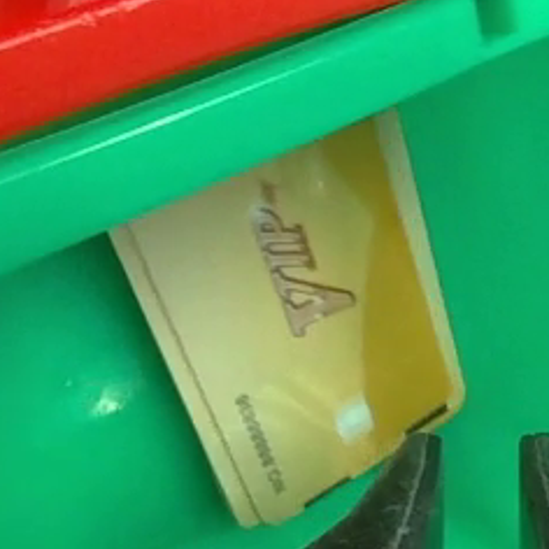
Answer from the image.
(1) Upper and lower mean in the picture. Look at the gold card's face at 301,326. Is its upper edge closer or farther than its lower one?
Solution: closer
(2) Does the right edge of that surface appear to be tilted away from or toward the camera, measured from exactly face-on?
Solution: away
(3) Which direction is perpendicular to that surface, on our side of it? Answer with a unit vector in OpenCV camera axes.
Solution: x=0.45, y=0.24, z=-0.86
